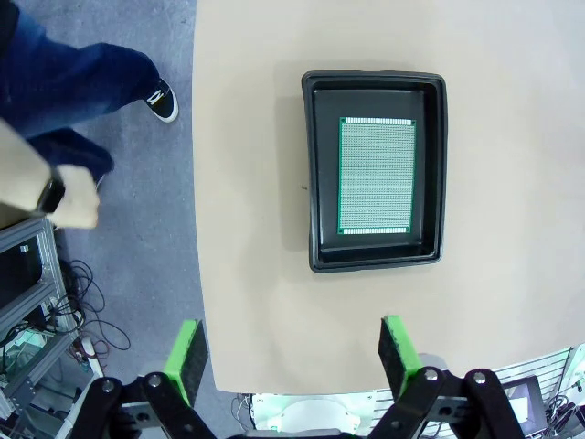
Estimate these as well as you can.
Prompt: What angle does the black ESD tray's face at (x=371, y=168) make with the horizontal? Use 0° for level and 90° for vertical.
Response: 0 degrees

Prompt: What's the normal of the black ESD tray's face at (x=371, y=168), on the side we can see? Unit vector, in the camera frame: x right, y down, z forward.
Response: x=0.01, y=0.26, z=-0.97

